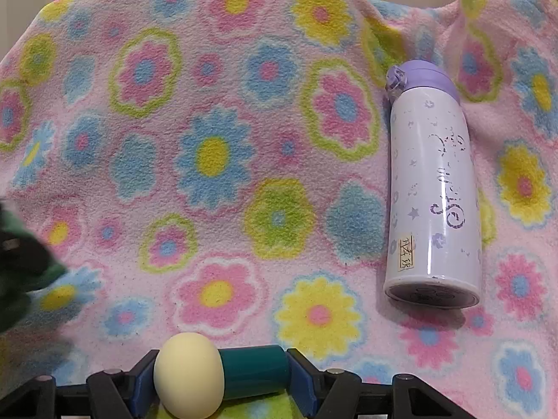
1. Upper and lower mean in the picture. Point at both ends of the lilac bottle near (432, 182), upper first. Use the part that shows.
(415, 60) and (428, 306)
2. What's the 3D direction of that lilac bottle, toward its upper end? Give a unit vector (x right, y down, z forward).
[0.19, -0.89, 0.42]
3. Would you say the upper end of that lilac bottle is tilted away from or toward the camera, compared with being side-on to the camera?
away from the camera
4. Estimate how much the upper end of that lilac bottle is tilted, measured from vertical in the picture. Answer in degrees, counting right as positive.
-3
